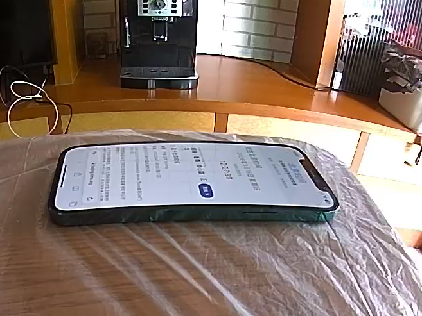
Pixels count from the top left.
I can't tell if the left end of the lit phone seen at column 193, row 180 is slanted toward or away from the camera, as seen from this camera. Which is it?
Toward.
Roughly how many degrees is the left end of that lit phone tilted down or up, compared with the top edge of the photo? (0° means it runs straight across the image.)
2° down.
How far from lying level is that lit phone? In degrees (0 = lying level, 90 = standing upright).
1°.
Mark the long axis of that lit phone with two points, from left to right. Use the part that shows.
column 46, row 192 and column 339, row 183
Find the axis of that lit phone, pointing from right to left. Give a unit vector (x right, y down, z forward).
[-0.97, 0.02, -0.25]
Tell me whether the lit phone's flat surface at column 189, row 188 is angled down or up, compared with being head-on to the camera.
Up.
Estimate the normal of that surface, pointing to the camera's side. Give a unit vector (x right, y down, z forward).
[0.10, -0.87, -0.48]
